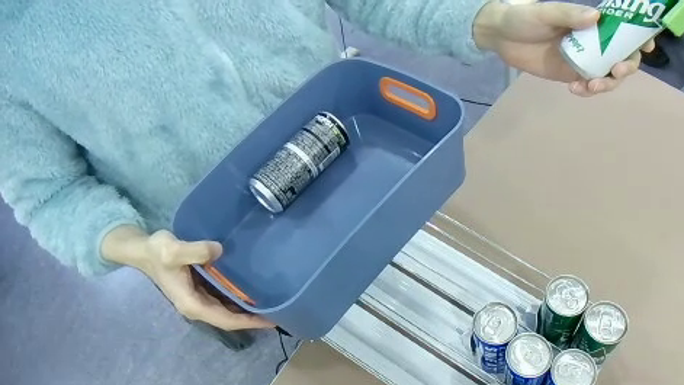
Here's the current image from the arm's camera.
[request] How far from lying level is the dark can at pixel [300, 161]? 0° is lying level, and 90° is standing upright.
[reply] 1°
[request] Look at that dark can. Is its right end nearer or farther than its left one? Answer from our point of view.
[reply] farther
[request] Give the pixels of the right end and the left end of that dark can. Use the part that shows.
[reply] [341, 123] and [260, 201]
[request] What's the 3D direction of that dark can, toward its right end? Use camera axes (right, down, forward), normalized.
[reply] x=0.67, y=-0.68, z=0.29
